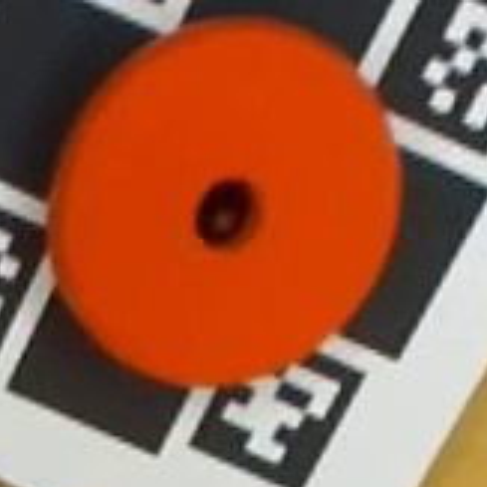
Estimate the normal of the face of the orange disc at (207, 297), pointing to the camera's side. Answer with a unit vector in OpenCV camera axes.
[0.21, 0.07, -0.97]

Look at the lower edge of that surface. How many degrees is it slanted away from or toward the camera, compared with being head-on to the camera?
away from the camera by 5 deg

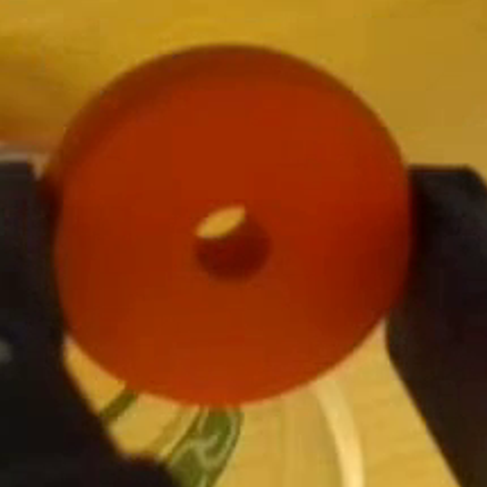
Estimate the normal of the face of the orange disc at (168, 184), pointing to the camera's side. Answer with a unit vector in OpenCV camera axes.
[0.21, 0.35, -0.91]

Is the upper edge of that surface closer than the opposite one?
yep

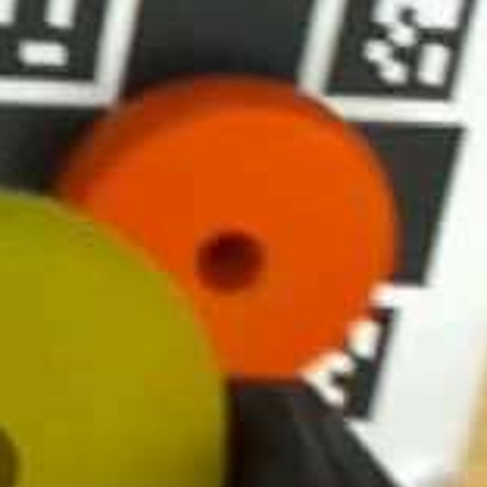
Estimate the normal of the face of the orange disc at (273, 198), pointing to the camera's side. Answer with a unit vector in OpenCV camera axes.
[0.33, 0.38, -0.86]

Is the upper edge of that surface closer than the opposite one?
yep

